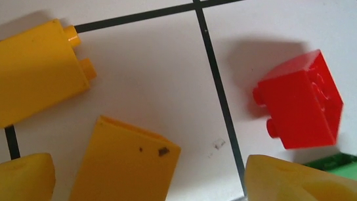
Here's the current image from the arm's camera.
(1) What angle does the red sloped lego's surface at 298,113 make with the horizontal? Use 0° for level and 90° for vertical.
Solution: 54°
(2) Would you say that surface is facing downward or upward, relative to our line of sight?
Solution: down
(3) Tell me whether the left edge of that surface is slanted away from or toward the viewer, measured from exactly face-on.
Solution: away
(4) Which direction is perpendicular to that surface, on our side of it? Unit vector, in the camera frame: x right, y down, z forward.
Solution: [-0.57, 0.27, -0.78]
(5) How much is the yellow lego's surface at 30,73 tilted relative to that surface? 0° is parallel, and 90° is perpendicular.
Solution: 54°
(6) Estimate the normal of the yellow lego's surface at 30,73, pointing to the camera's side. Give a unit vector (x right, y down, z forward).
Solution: [0.29, 0.01, -0.96]
